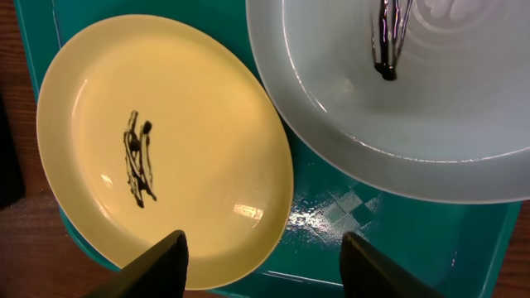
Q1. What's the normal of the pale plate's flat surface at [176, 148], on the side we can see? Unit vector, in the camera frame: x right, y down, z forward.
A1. [-0.24, 0.30, -0.93]

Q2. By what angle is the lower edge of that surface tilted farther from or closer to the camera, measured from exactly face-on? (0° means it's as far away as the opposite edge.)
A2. 20 deg farther.

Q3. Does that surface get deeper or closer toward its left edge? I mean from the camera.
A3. Deeper.

